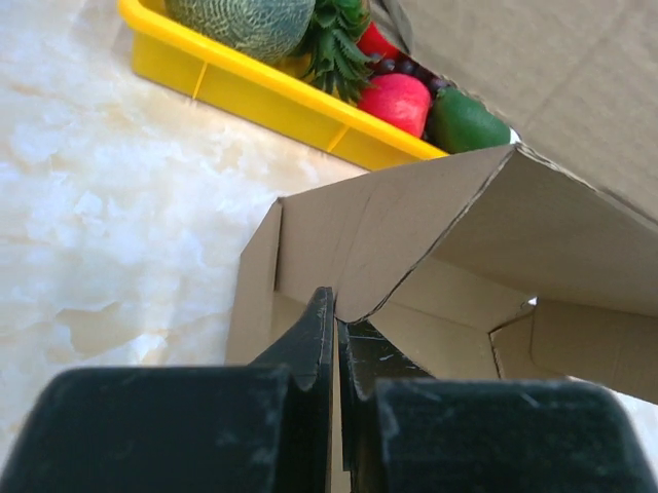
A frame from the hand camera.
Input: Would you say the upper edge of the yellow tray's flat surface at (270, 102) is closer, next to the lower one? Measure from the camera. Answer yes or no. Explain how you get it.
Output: Normal (right, down, forward): x=-0.11, y=0.93, z=-0.34
Result: yes
